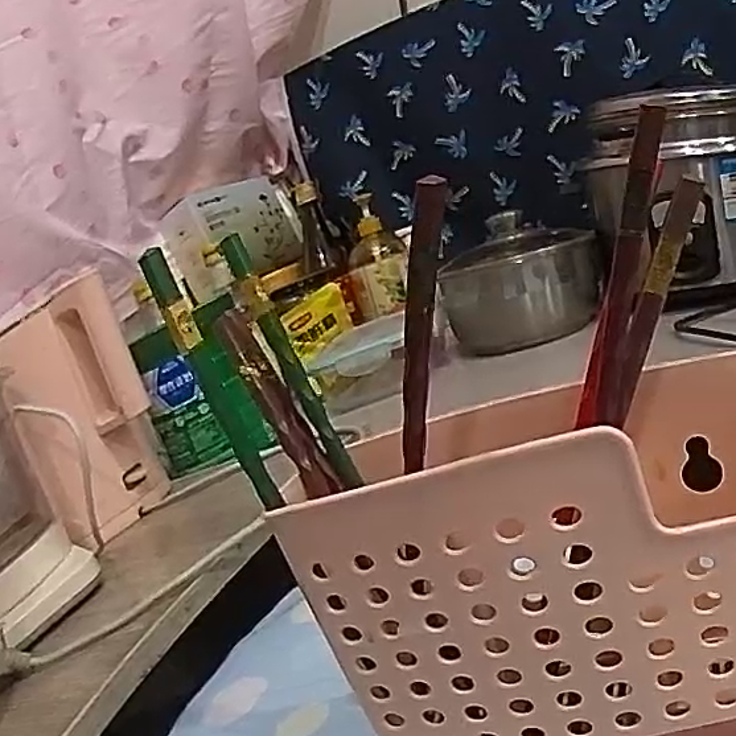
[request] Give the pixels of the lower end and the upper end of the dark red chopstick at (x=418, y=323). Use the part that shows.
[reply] (x=414, y=472) and (x=431, y=176)
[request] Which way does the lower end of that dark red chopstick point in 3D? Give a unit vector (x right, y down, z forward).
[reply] x=0.04, y=0.91, z=0.41
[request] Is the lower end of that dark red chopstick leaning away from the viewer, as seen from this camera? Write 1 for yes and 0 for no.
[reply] 1
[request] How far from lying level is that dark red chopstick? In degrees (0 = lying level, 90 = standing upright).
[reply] 67°
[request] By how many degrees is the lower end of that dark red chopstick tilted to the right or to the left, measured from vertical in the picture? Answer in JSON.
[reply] {"direction": "left", "degrees": 3}
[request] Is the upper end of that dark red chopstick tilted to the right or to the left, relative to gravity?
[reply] right
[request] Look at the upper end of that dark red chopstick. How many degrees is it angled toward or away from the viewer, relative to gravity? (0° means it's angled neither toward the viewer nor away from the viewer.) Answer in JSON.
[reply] {"direction": "toward", "degrees": 15}
